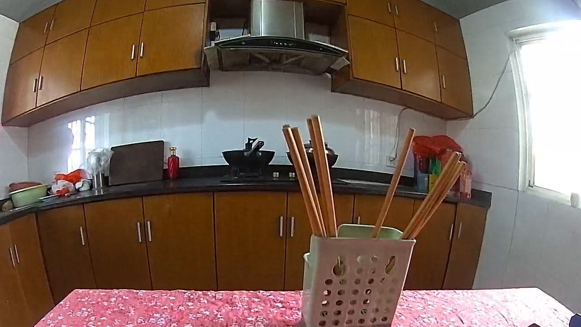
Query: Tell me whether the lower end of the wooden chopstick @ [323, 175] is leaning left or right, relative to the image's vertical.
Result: right
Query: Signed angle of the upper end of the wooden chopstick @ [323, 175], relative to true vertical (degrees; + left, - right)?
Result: 12
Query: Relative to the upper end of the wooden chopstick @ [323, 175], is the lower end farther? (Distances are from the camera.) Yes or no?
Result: yes
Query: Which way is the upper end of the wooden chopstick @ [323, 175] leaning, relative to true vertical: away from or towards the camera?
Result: towards
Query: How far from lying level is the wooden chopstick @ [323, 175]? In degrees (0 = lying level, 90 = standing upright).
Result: 59 degrees
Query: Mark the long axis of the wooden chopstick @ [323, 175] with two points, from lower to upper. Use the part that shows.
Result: [333, 237] and [311, 115]
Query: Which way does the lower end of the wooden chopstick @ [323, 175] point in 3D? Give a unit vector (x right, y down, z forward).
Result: (0.21, 0.87, 0.44)
